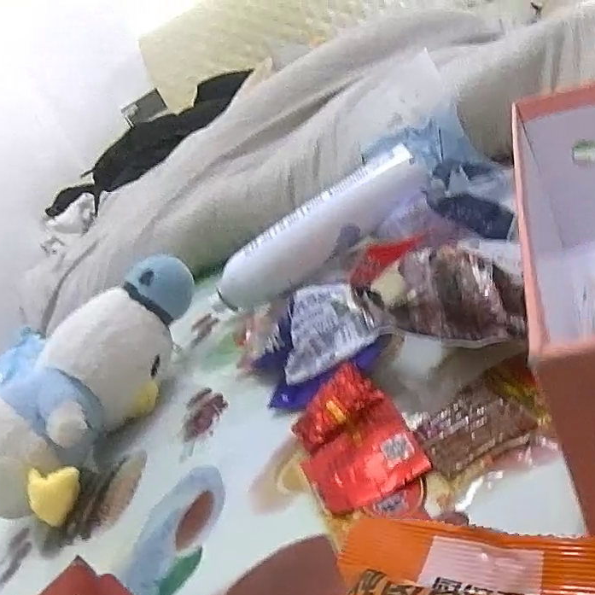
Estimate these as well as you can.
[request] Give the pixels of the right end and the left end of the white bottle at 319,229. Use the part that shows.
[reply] 420,161 and 222,304
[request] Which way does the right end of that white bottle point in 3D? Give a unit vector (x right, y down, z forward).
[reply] x=0.78, y=-0.59, z=-0.19
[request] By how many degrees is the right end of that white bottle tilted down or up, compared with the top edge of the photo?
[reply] up by 36 degrees
